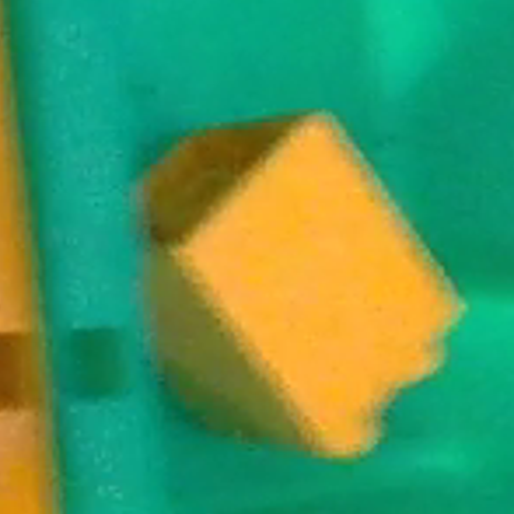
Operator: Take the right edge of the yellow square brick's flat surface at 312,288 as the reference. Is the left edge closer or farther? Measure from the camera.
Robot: Closer.
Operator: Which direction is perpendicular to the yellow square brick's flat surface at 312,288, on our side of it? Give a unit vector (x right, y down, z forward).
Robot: x=0.59, y=-0.01, z=-0.81
